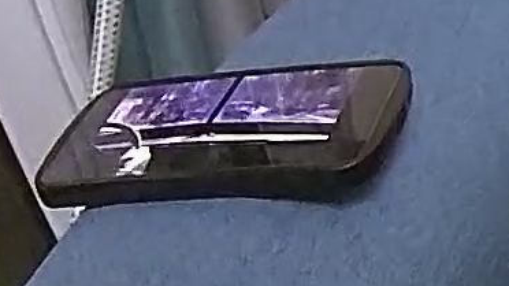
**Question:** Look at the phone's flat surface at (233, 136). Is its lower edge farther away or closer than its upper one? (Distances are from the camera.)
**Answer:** Closer

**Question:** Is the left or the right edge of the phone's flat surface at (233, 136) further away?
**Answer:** The left edge

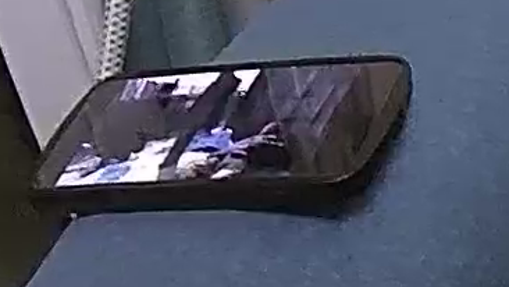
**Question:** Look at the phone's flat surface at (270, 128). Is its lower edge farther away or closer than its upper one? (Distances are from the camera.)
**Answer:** Closer

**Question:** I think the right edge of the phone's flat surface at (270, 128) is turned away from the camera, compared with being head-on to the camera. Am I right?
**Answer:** No

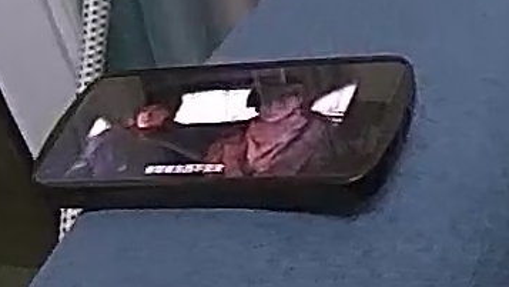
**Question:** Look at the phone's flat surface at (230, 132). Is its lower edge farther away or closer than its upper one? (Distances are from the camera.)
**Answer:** Closer

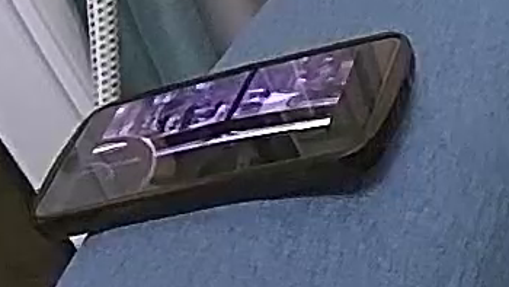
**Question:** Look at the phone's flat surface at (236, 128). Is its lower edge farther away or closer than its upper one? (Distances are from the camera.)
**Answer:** Closer

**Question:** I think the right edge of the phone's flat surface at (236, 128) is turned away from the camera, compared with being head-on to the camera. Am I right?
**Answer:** No

